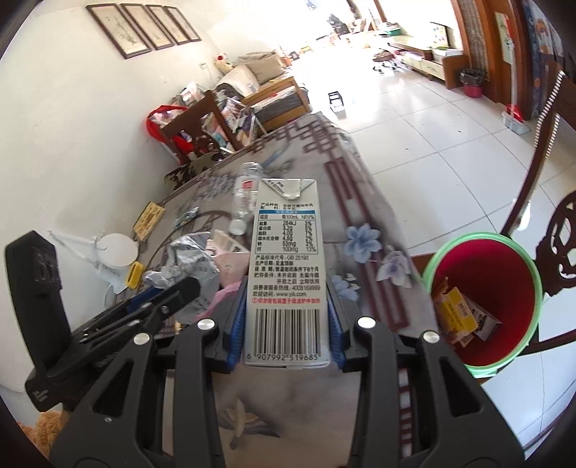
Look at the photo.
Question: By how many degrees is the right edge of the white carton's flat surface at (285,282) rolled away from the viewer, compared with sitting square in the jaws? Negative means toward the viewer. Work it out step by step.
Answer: Normal (right, down, forward): (-0.05, -0.52, -0.85)
Line between the fingertips: (1.00, 0.00, 0.01)
Result: -3

